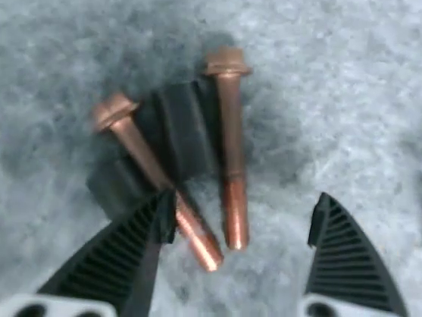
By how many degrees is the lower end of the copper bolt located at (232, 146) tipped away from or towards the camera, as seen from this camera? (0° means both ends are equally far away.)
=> 6° away from the camera
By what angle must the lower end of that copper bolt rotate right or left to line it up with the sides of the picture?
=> turn it 3° left
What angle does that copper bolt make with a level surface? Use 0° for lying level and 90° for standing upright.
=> 7°
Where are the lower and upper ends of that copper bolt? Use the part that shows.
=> (238, 249) and (227, 47)
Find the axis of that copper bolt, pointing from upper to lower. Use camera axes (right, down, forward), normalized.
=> (0.06, 0.99, 0.13)
